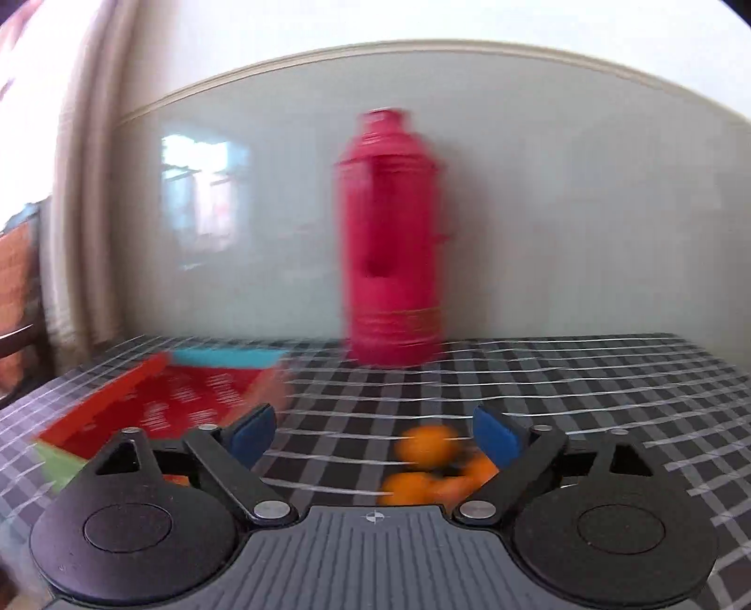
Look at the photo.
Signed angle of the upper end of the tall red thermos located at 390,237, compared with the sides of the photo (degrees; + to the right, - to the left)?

-3

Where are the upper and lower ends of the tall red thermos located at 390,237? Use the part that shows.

382,108 and 396,367

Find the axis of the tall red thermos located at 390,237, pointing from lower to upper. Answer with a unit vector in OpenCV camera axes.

[-0.06, -0.97, -0.23]

